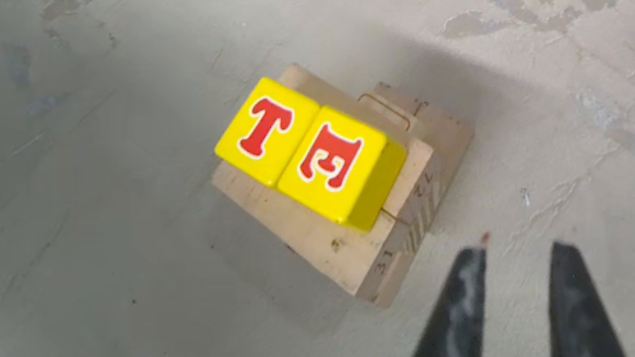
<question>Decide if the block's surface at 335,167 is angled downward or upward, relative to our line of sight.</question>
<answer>Up.</answer>
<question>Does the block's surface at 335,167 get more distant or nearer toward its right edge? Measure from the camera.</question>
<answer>Nearer.</answer>
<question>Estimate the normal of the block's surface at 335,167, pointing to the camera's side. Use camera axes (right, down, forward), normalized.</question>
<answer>(-0.48, -0.25, -0.84)</answer>
